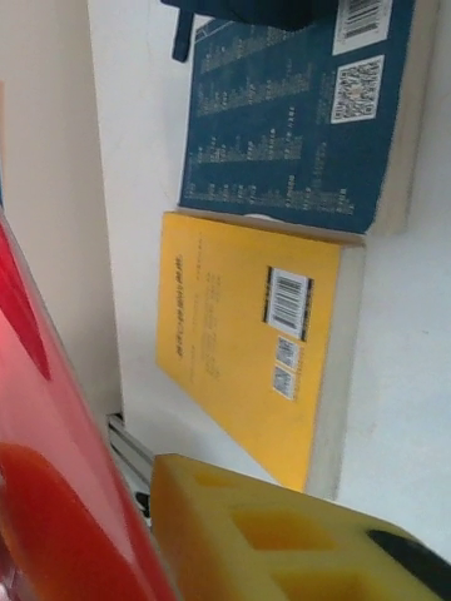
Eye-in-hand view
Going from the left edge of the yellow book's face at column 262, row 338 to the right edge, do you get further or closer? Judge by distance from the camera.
closer
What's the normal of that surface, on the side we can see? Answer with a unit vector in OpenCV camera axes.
(-0.86, 0.06, -0.50)
